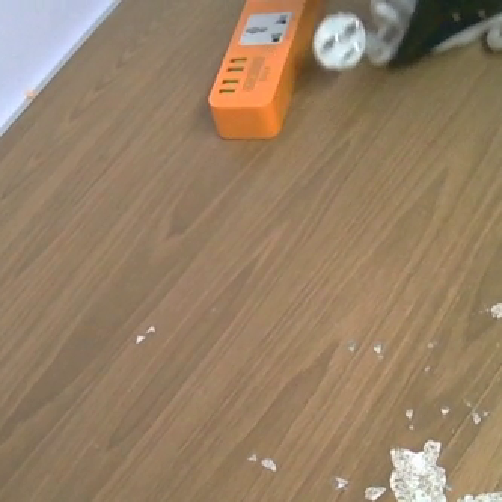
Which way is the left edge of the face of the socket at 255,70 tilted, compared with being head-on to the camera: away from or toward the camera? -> away from the camera
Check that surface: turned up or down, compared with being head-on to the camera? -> up
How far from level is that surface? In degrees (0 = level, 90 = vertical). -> 3 degrees
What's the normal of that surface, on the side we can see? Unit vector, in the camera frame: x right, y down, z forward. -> x=-0.19, y=-0.56, z=-0.81
